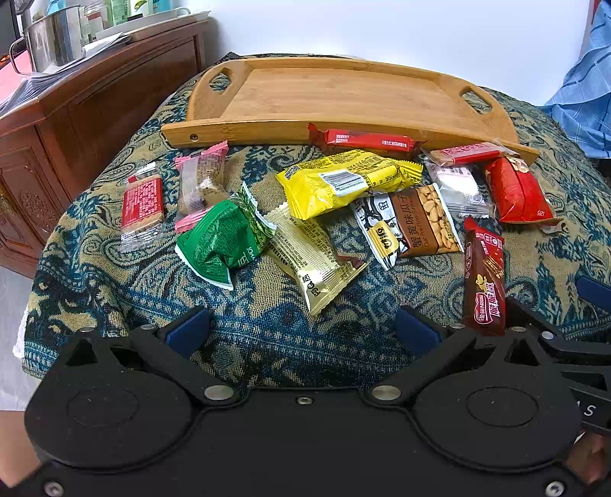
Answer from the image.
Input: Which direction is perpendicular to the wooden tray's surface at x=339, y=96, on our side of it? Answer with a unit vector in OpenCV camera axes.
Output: [0.01, -0.63, -0.78]
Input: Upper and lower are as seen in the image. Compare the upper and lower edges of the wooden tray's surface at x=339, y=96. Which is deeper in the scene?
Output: the upper edge
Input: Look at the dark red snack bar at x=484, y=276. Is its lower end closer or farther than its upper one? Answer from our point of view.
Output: closer
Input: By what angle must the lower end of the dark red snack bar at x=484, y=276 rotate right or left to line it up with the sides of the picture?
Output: 0°
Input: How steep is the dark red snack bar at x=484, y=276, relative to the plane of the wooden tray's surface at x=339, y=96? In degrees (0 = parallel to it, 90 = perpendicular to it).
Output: 5°
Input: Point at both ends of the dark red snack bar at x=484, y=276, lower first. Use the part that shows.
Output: x=481, y=336 and x=481, y=215
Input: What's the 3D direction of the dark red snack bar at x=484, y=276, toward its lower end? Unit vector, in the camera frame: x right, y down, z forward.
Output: [-0.34, 0.78, -0.52]
